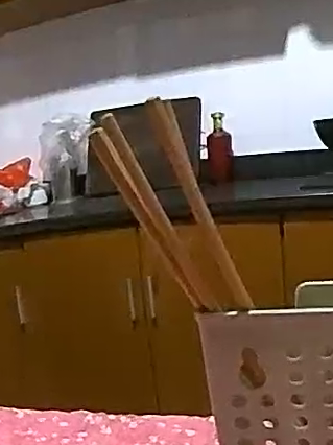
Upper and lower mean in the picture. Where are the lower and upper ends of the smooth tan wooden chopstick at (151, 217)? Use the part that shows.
(208, 314) and (98, 119)
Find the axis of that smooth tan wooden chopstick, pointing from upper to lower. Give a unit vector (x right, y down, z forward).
[0.50, 0.84, 0.19]
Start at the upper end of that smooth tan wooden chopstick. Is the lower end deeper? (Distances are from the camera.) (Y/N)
Y
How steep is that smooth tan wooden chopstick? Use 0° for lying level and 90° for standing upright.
64°.
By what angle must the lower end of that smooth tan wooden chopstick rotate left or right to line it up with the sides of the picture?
Turn it 29° left.
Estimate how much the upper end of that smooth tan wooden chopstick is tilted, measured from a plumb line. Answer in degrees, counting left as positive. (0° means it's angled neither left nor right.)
25
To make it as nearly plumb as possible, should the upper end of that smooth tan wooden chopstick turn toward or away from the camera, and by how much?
Turn it 7° away from the camera.
